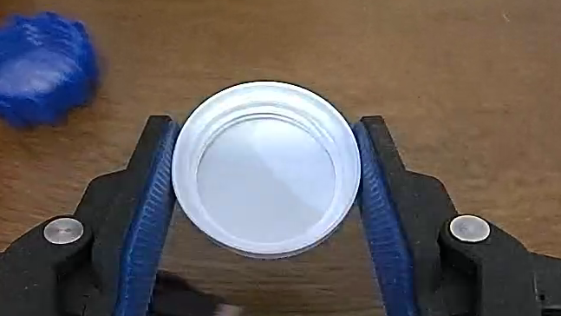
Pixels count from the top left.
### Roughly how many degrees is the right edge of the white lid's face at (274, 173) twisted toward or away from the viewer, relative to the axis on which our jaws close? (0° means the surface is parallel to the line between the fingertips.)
4 degrees toward the viewer.

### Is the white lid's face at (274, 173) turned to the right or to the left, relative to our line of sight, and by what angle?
3 degrees to the left.

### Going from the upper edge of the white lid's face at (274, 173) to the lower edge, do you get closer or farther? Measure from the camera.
Closer.

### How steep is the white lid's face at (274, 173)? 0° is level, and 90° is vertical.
23 degrees.

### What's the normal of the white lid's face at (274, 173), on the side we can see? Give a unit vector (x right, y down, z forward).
[-0.04, -0.21, -0.98]

